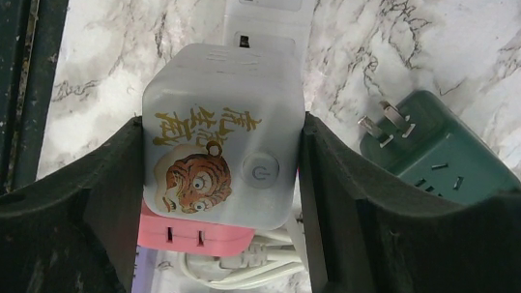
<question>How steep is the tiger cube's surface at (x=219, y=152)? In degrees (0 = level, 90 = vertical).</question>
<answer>6°</answer>
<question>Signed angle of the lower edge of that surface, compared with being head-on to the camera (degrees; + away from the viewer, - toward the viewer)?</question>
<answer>29</answer>
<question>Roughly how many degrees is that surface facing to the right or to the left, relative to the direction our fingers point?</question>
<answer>to the left by 3°</answer>
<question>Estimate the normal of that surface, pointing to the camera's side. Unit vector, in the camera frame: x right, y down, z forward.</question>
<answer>[-0.02, 0.47, -0.88]</answer>
